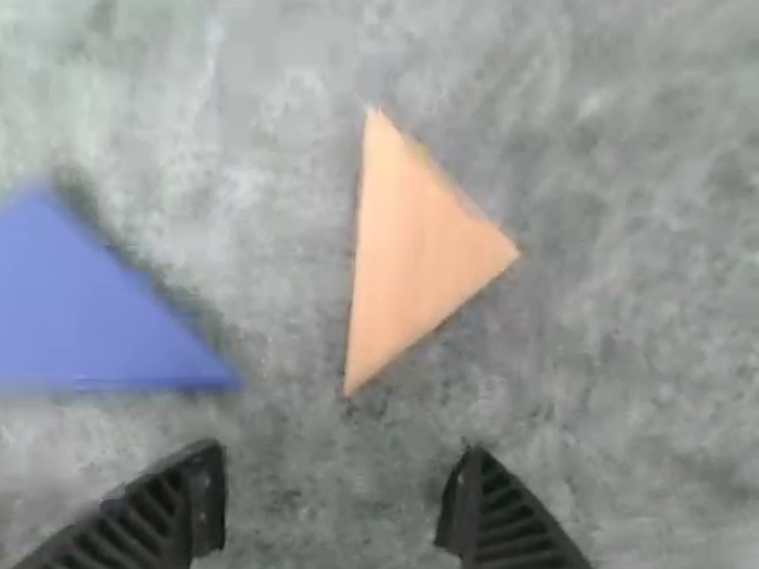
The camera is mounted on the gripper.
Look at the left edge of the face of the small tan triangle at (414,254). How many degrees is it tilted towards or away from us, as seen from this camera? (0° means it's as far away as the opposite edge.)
3° towards us

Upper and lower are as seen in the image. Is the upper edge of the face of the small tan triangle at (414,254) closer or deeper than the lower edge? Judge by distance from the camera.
deeper

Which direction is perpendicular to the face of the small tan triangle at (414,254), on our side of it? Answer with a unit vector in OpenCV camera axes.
(0.01, -0.13, -0.99)

